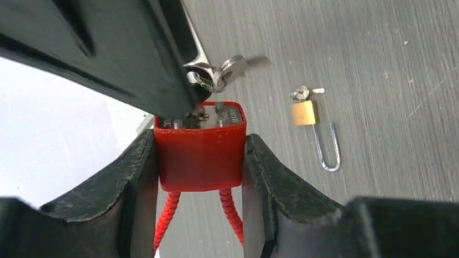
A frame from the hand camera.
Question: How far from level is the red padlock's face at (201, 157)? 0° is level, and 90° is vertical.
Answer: 57°

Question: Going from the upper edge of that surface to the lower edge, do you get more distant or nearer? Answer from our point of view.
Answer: More distant

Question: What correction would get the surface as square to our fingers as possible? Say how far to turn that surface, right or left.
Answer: Turn it left by 2°

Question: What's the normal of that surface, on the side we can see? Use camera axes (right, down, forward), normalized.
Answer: x=0.10, y=0.51, z=-0.86

